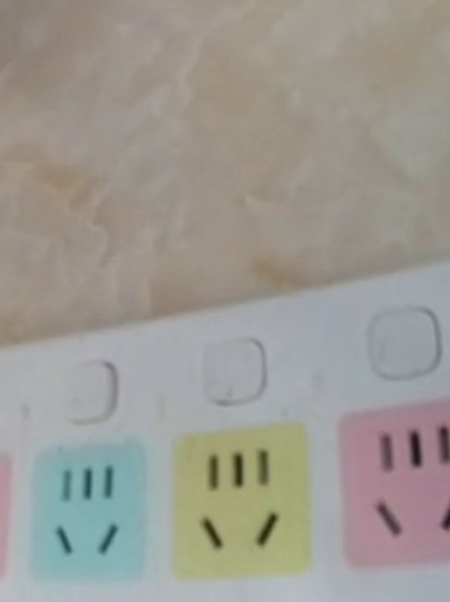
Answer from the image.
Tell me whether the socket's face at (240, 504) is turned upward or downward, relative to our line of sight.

Up.

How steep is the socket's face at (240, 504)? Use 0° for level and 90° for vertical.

0°.

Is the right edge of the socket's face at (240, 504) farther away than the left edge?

No.

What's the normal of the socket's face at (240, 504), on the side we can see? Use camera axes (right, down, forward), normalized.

(-0.44, -0.31, -0.84)

